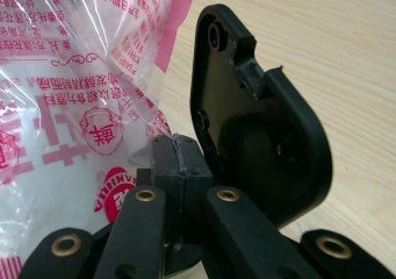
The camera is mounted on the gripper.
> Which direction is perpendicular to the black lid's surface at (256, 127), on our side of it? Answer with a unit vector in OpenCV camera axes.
x=-0.93, y=0.29, z=-0.22
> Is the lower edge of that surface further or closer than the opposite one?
further
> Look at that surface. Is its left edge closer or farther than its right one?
farther
